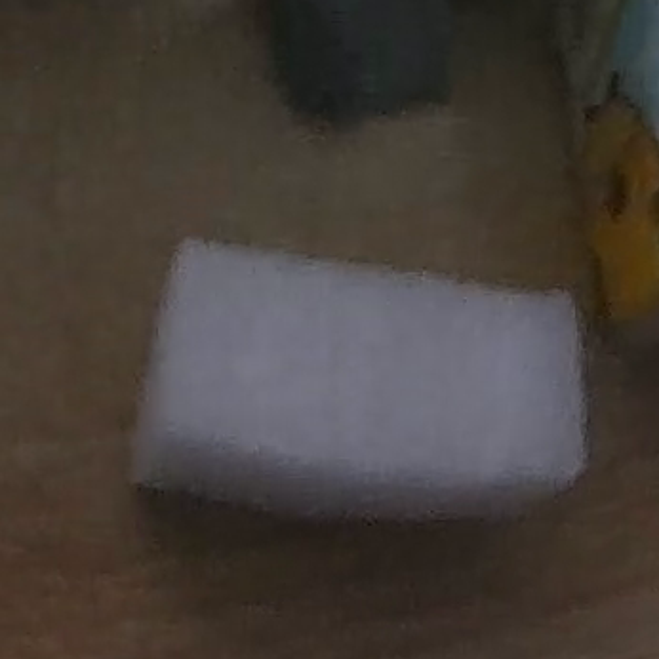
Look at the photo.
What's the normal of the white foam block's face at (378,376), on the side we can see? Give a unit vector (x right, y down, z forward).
(0.23, -0.25, -0.94)
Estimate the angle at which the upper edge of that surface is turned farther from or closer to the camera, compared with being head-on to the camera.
13° farther
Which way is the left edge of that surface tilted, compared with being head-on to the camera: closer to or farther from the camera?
Closer
